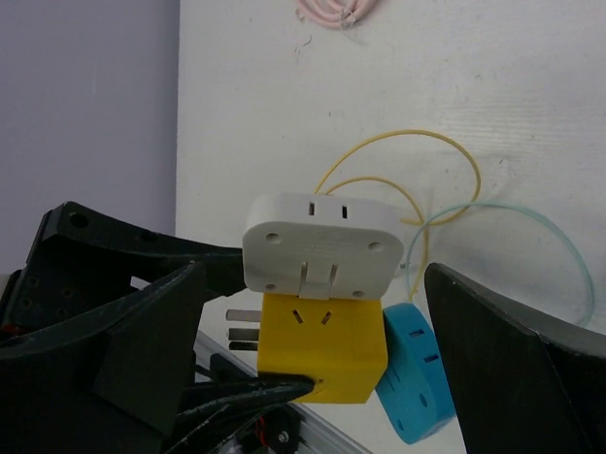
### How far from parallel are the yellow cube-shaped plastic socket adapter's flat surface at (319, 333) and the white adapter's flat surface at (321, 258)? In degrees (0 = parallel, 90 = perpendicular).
85°

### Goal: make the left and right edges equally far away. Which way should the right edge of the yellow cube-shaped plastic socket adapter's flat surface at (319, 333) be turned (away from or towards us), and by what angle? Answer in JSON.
{"turn": "towards", "degrees": 5}

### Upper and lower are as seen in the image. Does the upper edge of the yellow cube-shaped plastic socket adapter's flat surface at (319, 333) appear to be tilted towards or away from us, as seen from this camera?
away

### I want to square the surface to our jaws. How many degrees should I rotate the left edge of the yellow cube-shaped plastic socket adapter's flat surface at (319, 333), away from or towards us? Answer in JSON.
{"turn": "away", "degrees": 4}

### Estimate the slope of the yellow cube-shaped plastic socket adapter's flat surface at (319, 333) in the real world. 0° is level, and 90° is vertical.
61°

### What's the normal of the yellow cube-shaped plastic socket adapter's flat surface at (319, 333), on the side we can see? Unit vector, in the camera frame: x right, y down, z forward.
[0.04, -0.59, -0.80]

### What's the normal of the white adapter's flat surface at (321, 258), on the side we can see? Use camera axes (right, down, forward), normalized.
[-0.05, 0.75, -0.66]

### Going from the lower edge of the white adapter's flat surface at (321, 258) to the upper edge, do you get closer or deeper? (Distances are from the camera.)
closer

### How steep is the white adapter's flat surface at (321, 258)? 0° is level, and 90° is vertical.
58°

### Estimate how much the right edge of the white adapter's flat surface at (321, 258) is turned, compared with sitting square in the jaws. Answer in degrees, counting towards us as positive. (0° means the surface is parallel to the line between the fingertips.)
1

